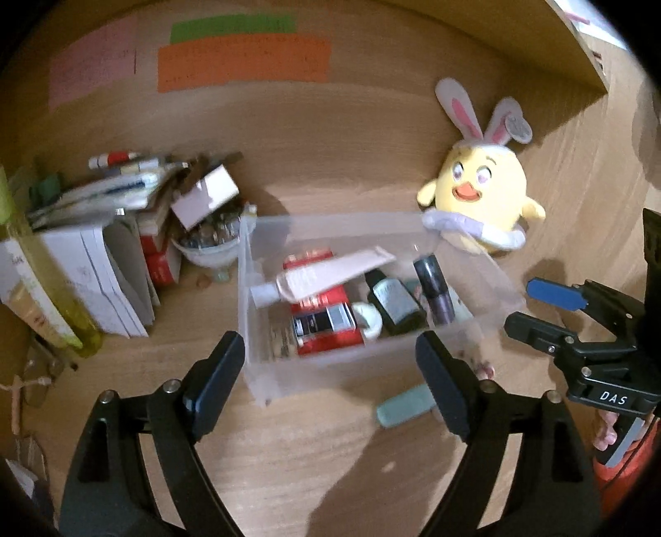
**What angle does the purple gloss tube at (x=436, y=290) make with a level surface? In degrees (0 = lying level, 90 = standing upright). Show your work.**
Ends: upper (x=424, y=256); lower (x=446, y=324)
Axis, lower to upper (right, down, forward): x=-0.31, y=-0.94, z=0.17
Up: x=0.10, y=-0.73, z=-0.67
Result: 33°

